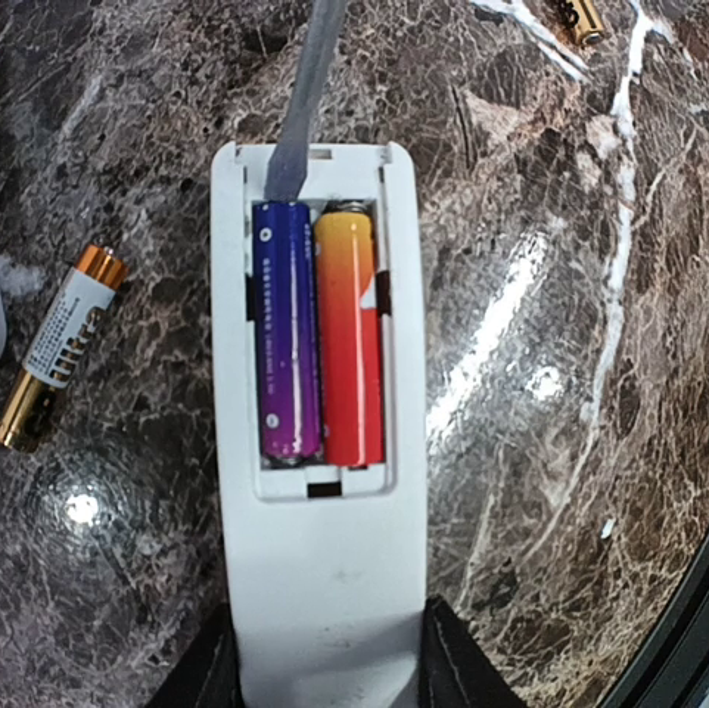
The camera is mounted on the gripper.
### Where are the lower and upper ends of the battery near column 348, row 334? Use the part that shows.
column 354, row 465 and column 340, row 203

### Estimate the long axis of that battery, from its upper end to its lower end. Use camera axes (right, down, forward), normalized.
(0.05, 1.00, 0.00)

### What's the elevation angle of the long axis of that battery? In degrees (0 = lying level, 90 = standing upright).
1 deg.

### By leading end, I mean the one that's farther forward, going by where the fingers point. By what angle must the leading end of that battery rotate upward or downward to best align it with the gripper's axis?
Turn it down by 66 deg.

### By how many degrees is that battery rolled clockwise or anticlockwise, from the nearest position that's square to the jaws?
Anticlockwise by 2 deg.

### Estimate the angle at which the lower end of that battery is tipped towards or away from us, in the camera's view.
Towards by 2 deg.

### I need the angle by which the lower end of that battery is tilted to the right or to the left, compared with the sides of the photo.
Right by 3 deg.

